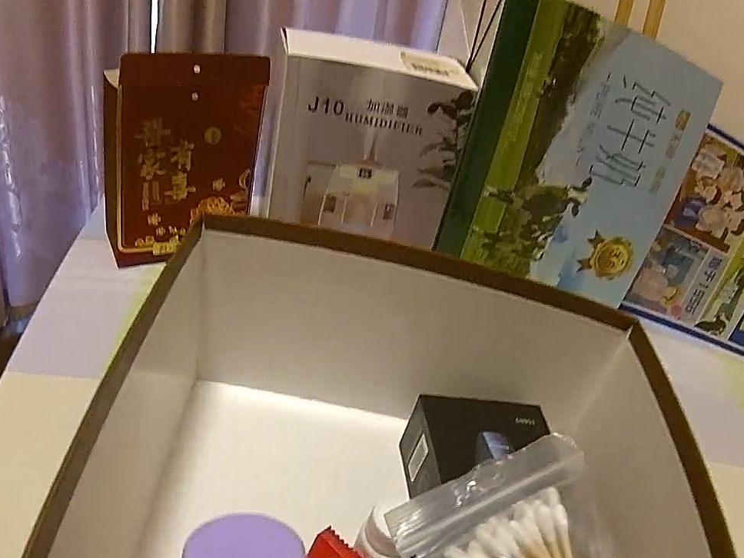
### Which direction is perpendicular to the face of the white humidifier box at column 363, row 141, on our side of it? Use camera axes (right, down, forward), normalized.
x=0.14, y=0.55, z=-0.82

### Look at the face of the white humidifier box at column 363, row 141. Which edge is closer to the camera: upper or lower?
upper

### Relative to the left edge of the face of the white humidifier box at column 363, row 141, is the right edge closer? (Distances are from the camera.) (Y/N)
N

